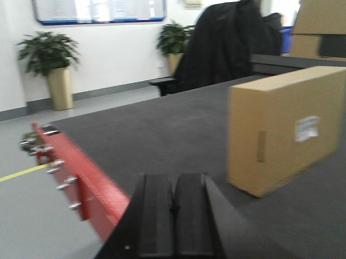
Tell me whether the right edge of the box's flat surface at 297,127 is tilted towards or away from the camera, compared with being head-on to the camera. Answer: away from the camera
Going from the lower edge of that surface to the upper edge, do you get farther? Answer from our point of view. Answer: no
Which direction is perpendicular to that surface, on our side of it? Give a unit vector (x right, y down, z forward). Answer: (0.62, 0.31, -0.73)
